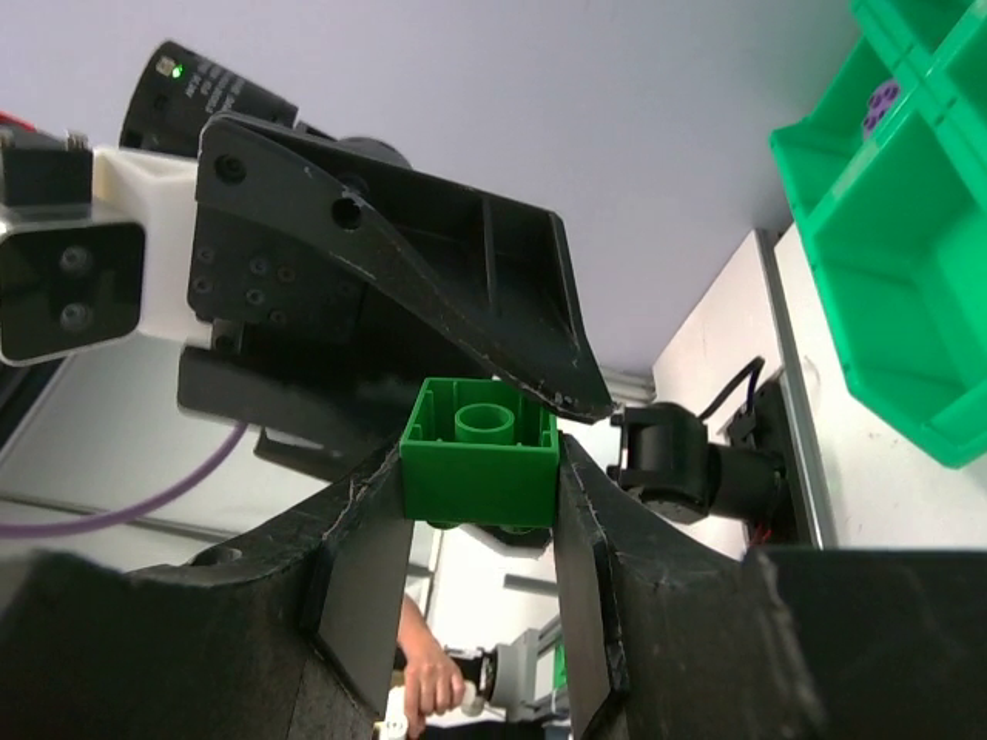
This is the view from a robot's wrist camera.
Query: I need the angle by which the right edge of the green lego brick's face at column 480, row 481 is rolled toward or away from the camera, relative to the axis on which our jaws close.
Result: 3 degrees toward
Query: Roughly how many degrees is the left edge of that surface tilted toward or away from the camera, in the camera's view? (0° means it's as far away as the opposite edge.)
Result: 7 degrees away
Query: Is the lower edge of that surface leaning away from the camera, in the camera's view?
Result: yes
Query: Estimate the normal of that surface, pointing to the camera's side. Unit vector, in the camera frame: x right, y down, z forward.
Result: [-0.07, 0.46, -0.88]
